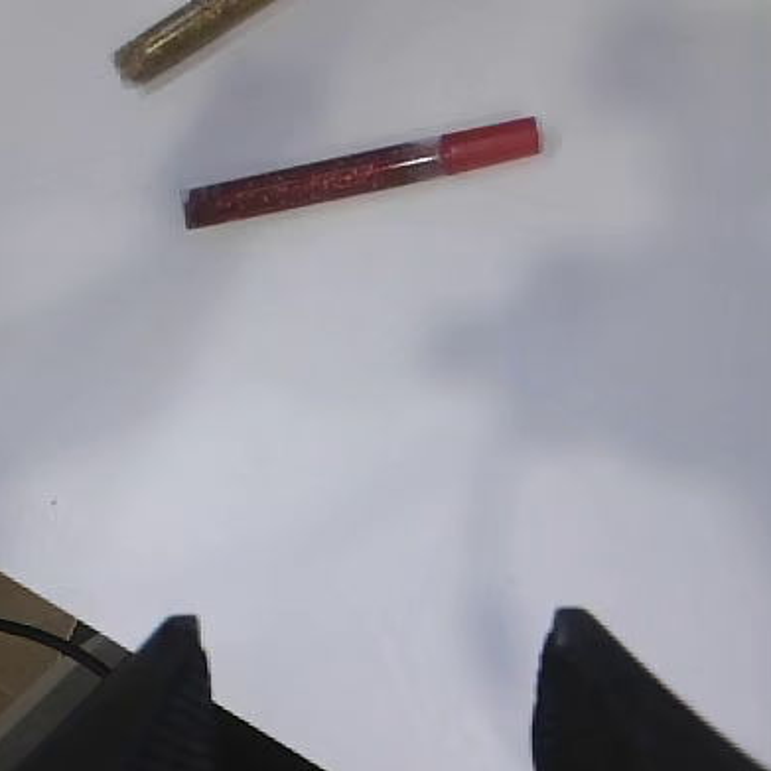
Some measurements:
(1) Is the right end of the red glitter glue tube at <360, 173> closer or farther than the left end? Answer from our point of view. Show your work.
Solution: Ends: right <540, 134>; left <183, 211>
Axis, left to right (right, down, forward): [0.96, -0.16, -0.21]
Result: closer
